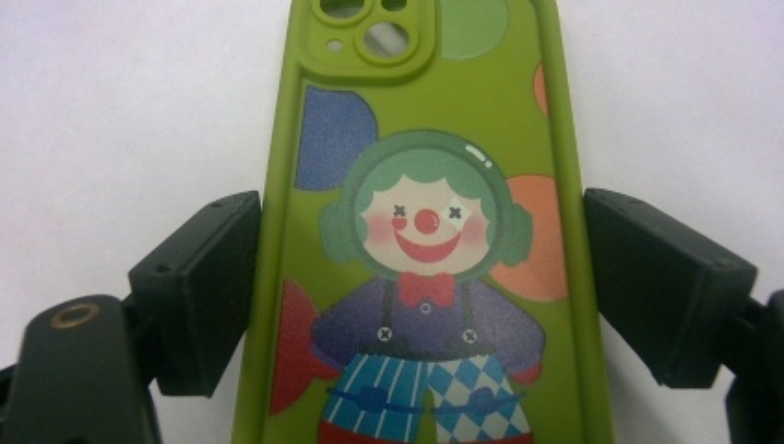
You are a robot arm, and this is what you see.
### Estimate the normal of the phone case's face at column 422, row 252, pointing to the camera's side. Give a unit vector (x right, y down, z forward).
x=-0.03, y=-0.31, z=-0.95

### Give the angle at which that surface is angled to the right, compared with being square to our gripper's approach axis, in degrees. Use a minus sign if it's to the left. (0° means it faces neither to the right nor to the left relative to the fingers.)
-3

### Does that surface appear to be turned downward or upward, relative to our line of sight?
up

